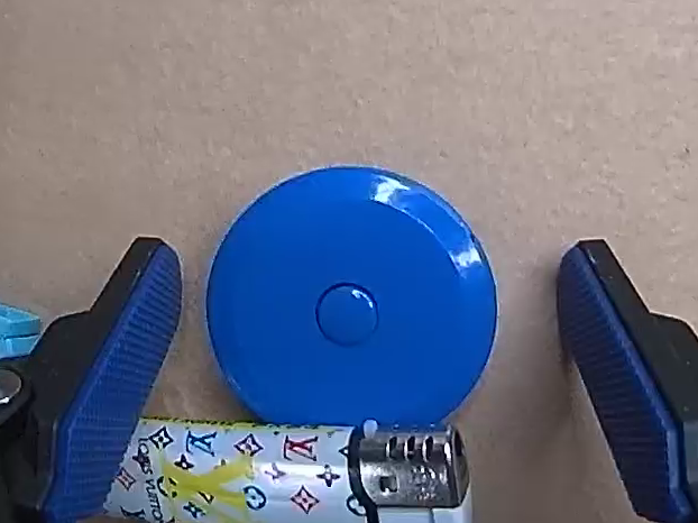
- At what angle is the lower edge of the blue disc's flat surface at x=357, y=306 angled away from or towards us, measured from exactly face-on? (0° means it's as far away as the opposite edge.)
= 6° away from us
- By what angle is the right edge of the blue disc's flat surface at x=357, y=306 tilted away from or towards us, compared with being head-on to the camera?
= 6° towards us
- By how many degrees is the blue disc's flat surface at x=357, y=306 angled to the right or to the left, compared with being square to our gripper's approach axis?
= 7° to the left
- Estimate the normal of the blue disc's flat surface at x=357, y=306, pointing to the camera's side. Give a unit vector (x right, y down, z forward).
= [-0.12, 0.04, -0.99]
